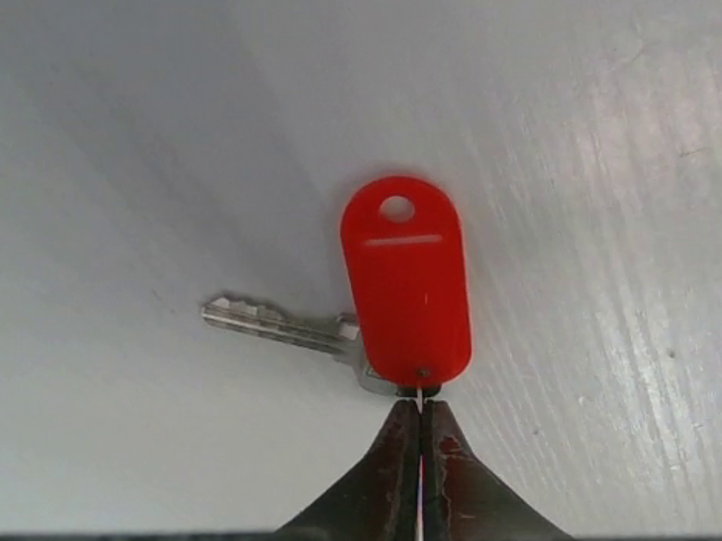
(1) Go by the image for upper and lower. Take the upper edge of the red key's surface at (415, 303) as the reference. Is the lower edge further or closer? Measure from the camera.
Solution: further
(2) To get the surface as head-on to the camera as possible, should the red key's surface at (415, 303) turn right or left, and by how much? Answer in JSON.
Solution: {"turn": "right", "degrees": 3}
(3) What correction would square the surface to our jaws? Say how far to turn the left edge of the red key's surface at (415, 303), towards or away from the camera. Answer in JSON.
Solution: {"turn": "towards", "degrees": 1}
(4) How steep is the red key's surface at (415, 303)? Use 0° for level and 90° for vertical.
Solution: 3 deg
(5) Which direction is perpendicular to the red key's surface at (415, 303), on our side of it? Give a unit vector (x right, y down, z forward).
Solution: (-0.10, 0.56, -0.82)
